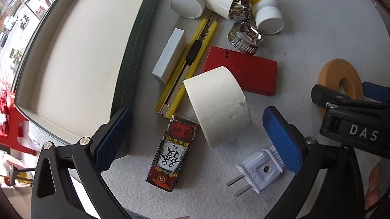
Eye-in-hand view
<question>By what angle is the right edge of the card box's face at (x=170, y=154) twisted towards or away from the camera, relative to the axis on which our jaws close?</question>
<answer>3 degrees towards</answer>
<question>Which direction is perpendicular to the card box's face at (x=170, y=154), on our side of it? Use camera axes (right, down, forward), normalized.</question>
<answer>[-0.05, -0.16, -0.99]</answer>
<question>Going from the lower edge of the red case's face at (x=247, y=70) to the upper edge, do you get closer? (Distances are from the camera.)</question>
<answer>Nope</answer>
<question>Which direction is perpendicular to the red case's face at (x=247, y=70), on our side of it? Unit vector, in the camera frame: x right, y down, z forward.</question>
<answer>[-0.07, -0.12, -0.99]</answer>
